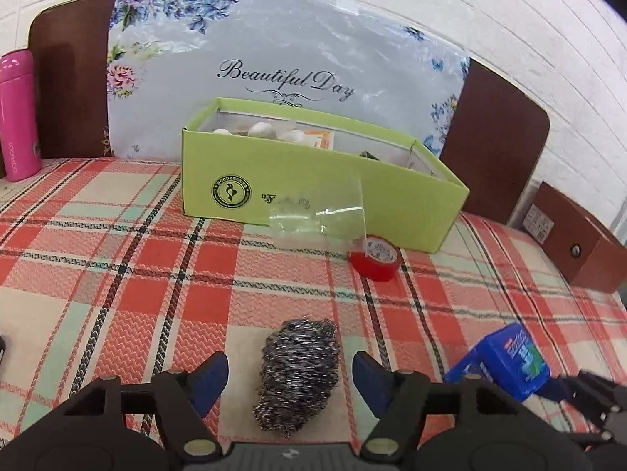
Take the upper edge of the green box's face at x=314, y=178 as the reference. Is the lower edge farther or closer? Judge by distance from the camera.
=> farther
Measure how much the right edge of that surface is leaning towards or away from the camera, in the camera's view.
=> 5° away
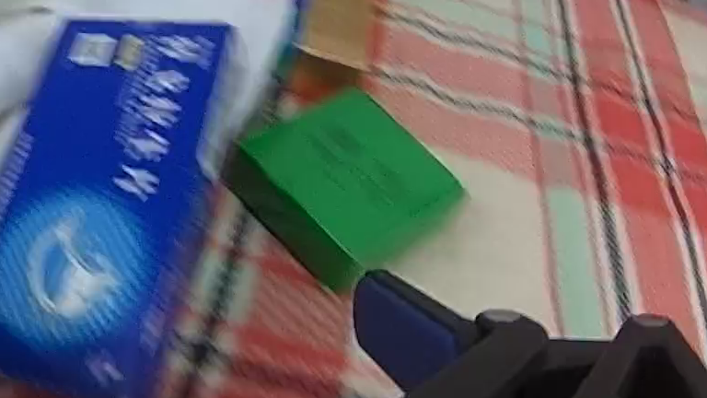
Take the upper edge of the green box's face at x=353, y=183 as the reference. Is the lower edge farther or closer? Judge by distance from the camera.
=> closer
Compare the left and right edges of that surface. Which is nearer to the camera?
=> left
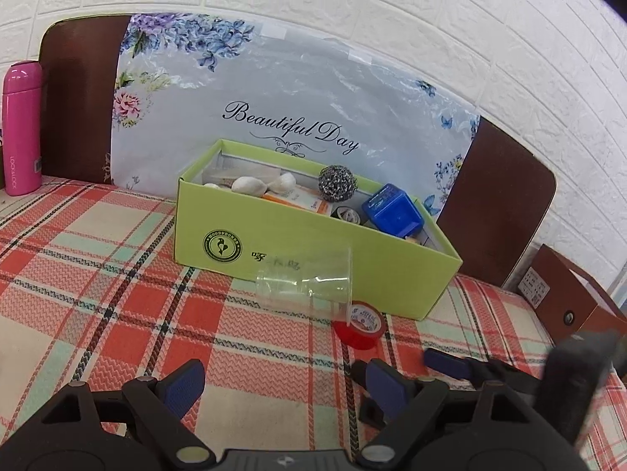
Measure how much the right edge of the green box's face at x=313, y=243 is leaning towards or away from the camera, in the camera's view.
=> 1° away
